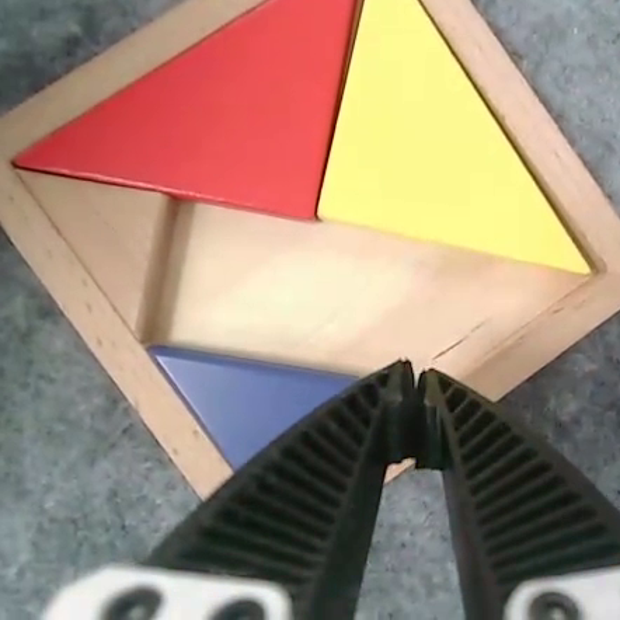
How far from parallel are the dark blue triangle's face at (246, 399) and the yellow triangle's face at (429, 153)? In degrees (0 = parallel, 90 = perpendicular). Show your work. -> Normal (right, down, forward): x=-0.09, y=-0.05, z=-0.99
Other normal: x=-0.07, y=0.00, z=-1.00
Result: 3°.
